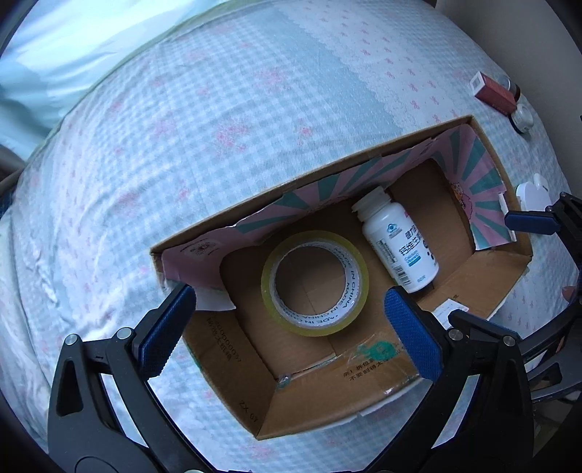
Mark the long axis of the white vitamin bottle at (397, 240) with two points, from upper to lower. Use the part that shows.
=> (364, 195) and (426, 286)
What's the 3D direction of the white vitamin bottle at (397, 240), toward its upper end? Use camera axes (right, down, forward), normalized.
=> (-0.56, -0.81, 0.17)
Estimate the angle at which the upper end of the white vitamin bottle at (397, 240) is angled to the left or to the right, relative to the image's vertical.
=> to the left by 34 degrees
